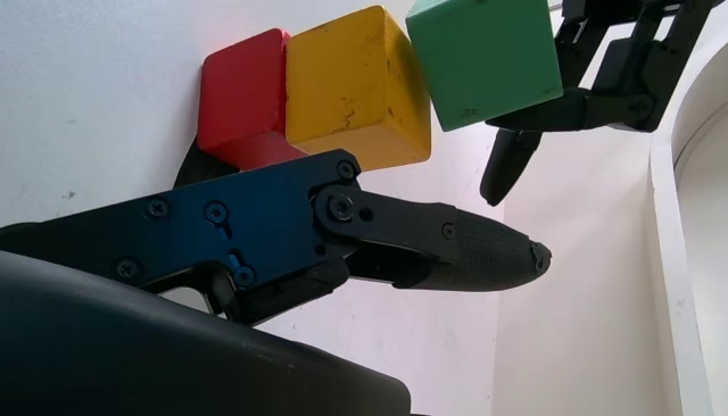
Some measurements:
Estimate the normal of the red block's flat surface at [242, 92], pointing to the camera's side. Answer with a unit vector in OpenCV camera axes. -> x=-0.48, y=-0.22, z=-0.85
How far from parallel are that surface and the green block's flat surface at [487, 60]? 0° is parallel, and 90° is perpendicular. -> 49°
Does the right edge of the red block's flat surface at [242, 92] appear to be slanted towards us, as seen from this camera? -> yes
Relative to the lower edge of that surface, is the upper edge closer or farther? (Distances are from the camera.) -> farther
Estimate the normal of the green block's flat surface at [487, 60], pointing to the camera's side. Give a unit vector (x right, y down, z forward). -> x=-0.24, y=0.56, z=-0.80
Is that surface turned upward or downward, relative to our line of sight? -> down
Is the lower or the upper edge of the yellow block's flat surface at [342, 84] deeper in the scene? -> upper
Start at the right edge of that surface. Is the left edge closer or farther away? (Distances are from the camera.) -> farther away
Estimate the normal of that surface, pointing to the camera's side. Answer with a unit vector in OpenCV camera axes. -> x=-0.44, y=-0.20, z=-0.88
